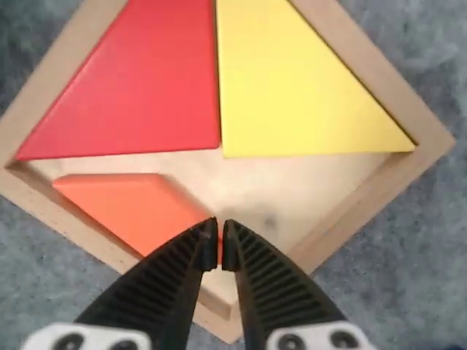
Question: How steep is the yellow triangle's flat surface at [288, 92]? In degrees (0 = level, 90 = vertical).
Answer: 1 degree

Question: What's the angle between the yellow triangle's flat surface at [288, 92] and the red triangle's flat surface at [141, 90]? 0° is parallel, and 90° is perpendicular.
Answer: 1 degree

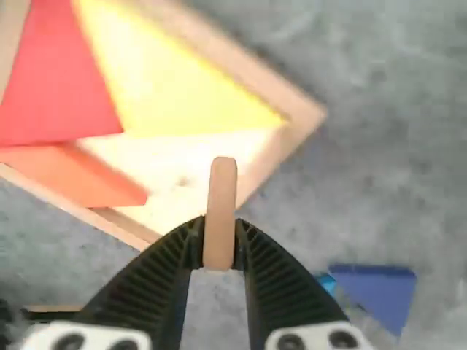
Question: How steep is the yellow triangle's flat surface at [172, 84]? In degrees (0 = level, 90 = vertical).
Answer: 3 degrees

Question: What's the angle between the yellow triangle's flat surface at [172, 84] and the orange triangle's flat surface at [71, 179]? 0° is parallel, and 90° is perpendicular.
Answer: 6 degrees

